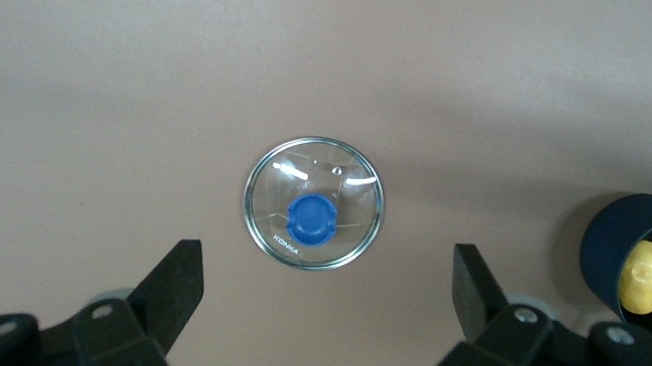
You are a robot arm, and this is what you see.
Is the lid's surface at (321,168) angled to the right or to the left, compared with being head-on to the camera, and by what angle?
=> 1° to the left
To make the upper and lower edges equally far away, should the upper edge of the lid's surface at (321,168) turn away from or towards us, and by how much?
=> turn it 15° away from us
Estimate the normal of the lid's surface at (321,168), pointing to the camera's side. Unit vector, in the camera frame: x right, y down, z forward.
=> x=-0.01, y=0.29, z=-0.96
